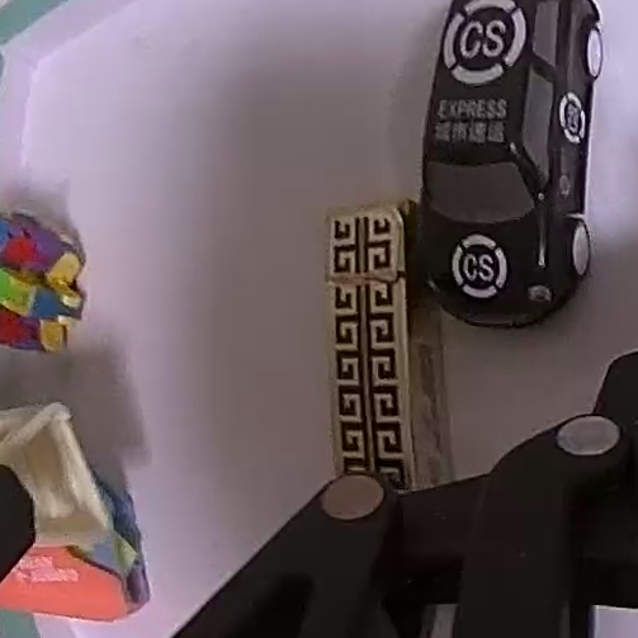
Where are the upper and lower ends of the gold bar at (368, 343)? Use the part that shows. (369, 199) and (377, 486)
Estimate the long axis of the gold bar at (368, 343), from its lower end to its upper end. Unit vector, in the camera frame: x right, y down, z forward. (0.04, -0.99, 0.13)
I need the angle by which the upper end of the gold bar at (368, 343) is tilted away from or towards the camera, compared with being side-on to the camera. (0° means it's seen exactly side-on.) 6 degrees away
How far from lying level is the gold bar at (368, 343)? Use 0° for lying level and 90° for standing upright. 1 degree
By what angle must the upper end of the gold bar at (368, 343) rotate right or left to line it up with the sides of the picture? turn it 1 degree right
